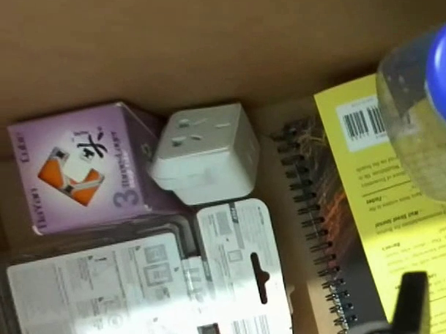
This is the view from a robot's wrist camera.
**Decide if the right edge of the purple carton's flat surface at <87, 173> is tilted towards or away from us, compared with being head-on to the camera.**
Towards.

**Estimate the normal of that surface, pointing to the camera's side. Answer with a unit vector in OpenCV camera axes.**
x=-0.38, y=-0.05, z=-0.92

